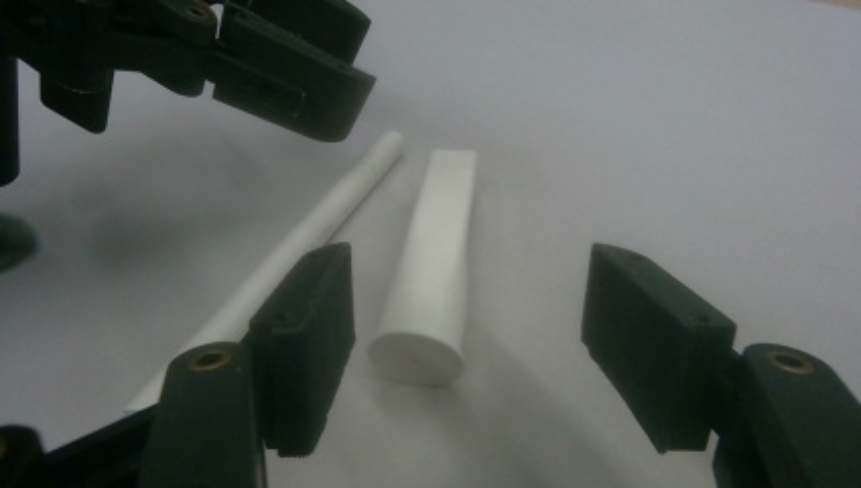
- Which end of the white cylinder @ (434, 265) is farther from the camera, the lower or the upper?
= upper
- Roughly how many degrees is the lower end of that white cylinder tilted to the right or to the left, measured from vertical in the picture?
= 10 degrees left
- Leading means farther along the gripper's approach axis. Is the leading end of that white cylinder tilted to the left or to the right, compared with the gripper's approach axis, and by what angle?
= 9 degrees right
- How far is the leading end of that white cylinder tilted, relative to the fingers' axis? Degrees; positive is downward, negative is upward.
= -29
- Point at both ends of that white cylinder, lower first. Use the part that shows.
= (413, 383) and (454, 148)
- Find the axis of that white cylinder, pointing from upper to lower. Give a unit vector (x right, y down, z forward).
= [-0.14, 0.72, -0.68]
